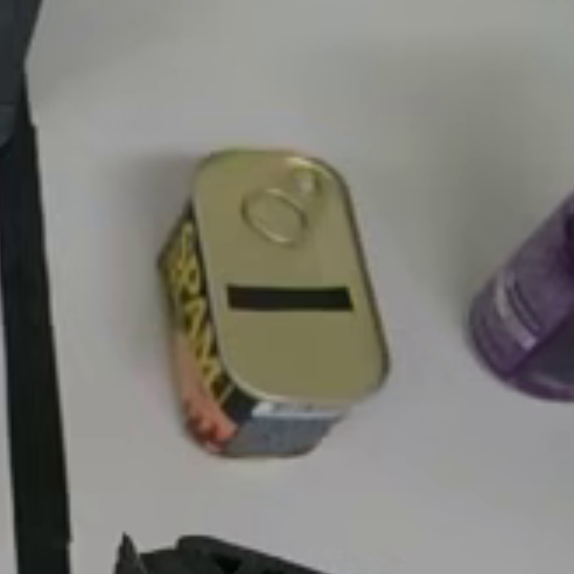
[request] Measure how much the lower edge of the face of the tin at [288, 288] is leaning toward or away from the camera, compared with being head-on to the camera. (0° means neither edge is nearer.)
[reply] 36 degrees toward
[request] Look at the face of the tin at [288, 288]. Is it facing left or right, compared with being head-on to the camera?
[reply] Right
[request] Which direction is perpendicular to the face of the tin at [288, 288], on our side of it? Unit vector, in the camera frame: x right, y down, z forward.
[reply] [0.30, -0.56, -0.77]
